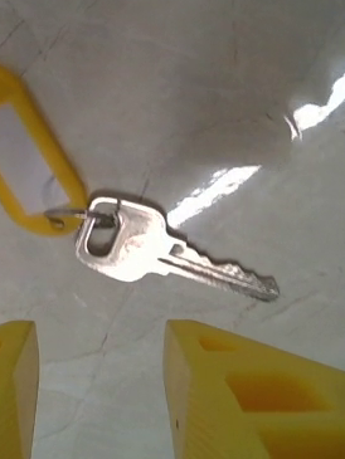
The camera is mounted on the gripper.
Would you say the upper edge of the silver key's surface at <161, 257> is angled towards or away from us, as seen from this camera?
Towards.
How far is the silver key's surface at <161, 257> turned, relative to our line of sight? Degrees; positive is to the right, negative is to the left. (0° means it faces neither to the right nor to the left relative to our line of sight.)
-6
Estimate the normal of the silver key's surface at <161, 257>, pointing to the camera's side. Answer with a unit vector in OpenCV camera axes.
(-0.06, 0.64, -0.77)
